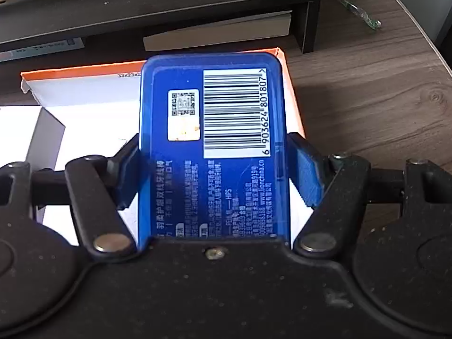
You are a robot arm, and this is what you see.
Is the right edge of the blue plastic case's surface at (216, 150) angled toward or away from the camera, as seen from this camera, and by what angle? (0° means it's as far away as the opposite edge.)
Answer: 2° toward
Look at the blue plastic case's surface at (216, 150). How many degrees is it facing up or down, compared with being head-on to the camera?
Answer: 6° up
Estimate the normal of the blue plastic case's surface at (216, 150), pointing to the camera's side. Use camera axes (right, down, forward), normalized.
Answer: (-0.01, -0.05, -1.00)
